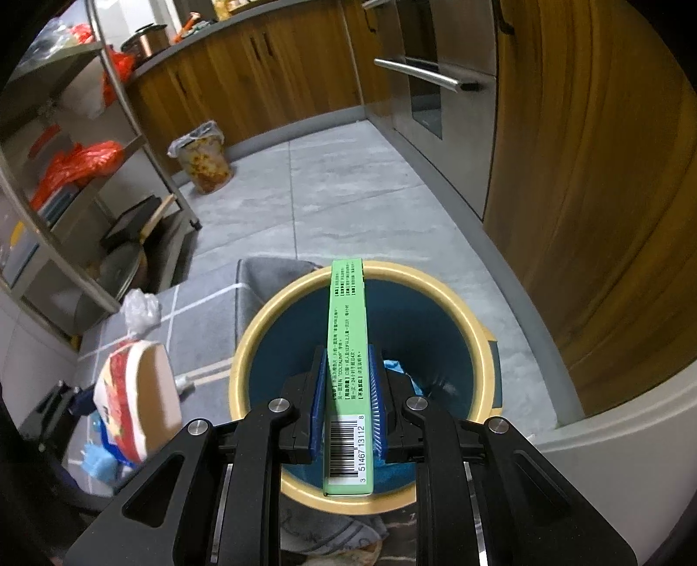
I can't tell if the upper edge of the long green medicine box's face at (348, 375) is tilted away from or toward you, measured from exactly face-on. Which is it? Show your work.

Normal (right, down, forward): (-0.04, -0.70, -0.71)
Result: Away from me

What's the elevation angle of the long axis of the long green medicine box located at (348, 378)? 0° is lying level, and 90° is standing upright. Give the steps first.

Ends: lower (353, 495); upper (343, 259)
Axis, upper to lower (right, down, forward): (0.04, 0.72, -0.69)
Up: (-0.19, -0.59, -0.78)
Result: 6 degrees

